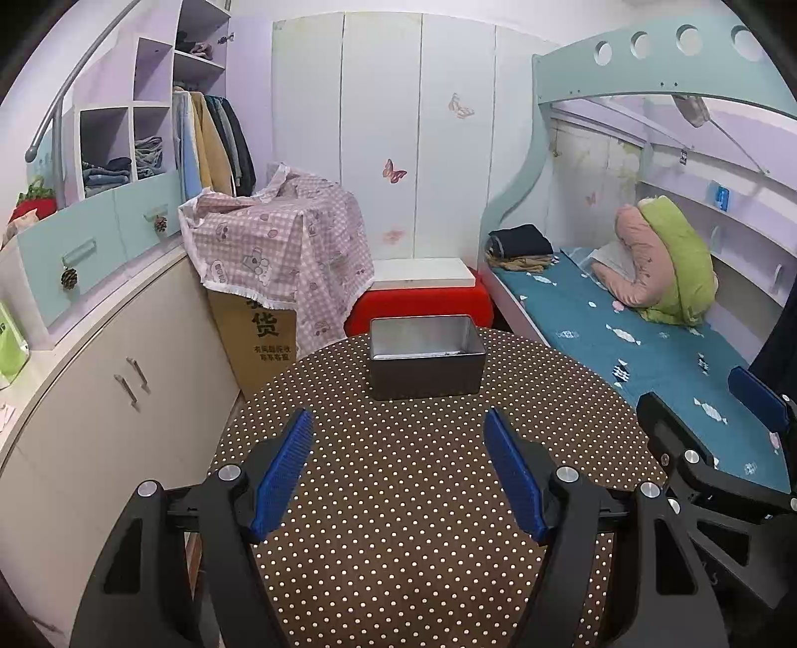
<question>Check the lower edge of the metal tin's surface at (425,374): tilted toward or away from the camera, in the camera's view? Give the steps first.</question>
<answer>Normal (right, down, forward): [0.06, 0.52, -0.85]
Result: away from the camera</answer>
